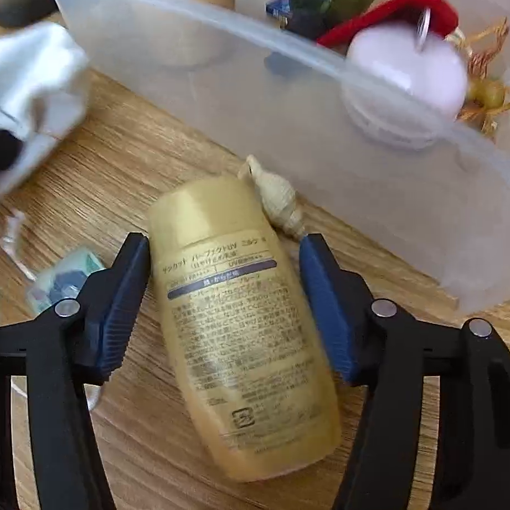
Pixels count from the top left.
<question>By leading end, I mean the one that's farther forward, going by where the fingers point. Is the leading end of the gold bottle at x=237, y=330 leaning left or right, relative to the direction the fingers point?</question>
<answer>Left.</answer>
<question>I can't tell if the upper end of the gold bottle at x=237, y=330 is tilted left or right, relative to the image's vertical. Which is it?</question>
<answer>Left.</answer>
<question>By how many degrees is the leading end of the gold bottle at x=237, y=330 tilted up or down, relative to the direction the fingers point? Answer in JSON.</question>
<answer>{"direction": "up", "degrees": 38}</answer>
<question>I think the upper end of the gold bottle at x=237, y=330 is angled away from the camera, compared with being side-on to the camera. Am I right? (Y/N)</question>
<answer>Y</answer>
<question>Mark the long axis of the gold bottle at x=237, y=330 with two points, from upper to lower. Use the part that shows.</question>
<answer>x=191, y=182 and x=287, y=472</answer>
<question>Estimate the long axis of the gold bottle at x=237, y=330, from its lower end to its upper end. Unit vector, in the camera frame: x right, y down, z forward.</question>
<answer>[-0.33, -0.89, 0.31]</answer>
